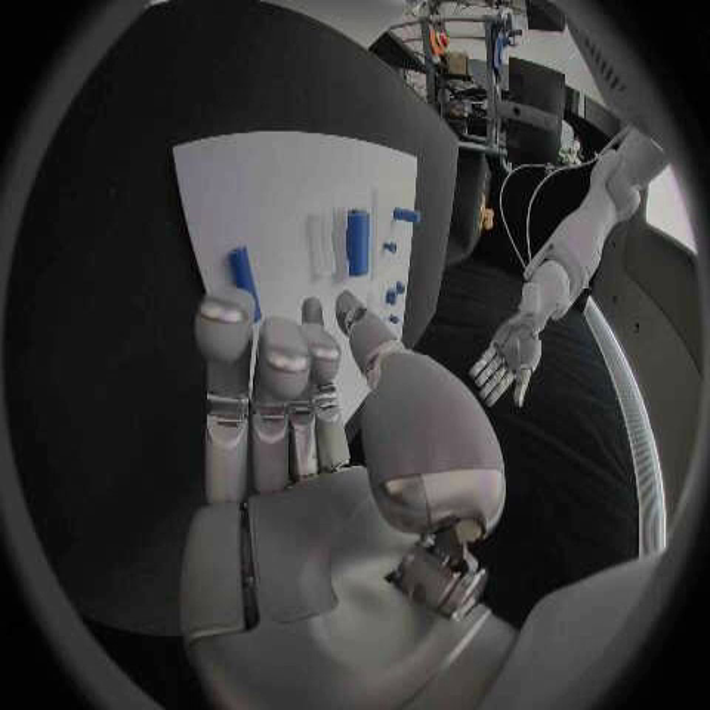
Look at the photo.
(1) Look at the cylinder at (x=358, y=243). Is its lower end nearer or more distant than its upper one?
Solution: more distant
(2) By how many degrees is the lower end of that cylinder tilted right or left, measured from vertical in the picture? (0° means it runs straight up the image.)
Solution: left by 1°
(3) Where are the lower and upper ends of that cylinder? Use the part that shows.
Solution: (x=358, y=275) and (x=358, y=210)
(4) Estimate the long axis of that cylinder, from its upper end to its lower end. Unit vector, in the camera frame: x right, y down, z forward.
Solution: [-0.01, 0.74, 0.67]
